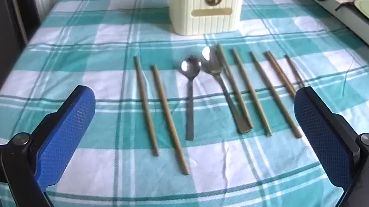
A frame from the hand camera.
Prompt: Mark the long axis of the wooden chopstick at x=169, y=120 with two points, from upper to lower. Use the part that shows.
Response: x=153, y=64 and x=186, y=174

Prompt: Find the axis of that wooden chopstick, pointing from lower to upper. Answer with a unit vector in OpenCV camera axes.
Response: [-0.26, -0.72, 0.65]

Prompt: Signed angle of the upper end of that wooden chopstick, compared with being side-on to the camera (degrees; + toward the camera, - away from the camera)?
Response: -40

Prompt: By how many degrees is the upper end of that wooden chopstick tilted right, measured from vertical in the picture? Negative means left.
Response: -17

